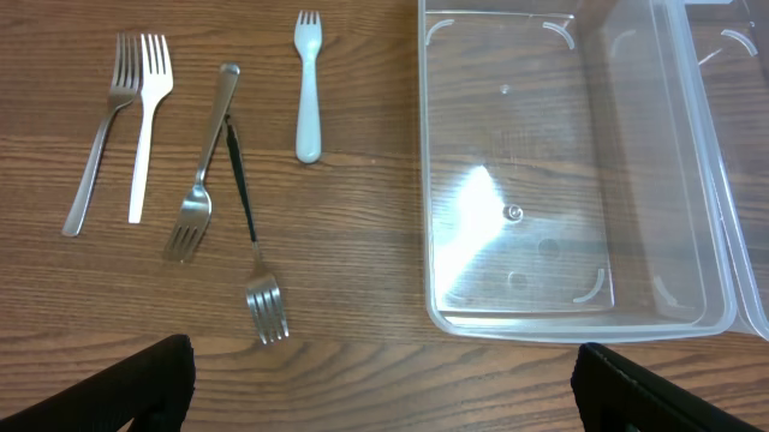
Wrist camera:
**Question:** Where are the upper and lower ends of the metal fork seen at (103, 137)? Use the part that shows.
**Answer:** (138, 40) and (68, 236)

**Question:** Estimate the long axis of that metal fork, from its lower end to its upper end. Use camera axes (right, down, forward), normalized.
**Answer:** (0.16, -0.96, 0.24)

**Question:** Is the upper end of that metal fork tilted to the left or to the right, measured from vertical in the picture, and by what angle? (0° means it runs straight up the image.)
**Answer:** Right by 20 deg.

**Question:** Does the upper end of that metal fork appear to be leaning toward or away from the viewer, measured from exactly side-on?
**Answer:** Away.

